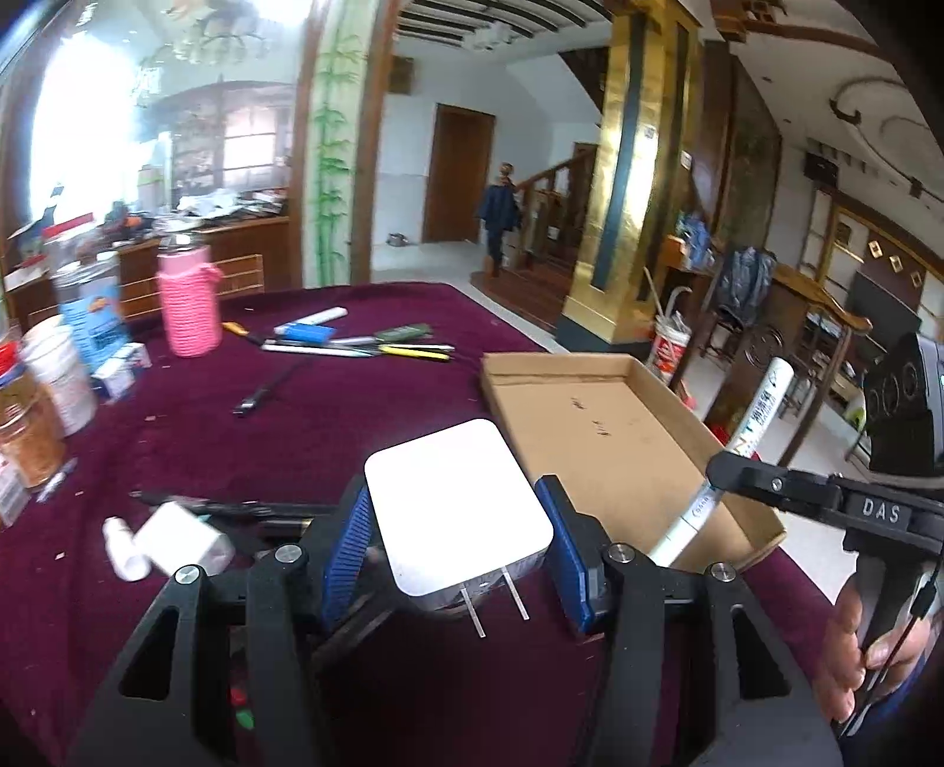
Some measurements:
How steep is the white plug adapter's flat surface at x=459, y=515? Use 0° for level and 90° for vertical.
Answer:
14 deg
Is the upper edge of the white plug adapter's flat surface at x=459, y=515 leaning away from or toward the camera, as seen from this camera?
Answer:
away from the camera
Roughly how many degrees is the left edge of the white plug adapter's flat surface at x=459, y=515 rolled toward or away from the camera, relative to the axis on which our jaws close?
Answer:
away from the camera by 5 deg
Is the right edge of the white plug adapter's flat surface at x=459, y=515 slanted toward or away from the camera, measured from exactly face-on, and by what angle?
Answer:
toward the camera by 4 deg
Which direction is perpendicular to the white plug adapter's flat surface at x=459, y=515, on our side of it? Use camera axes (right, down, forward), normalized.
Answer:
x=-0.04, y=-0.73, z=-0.68
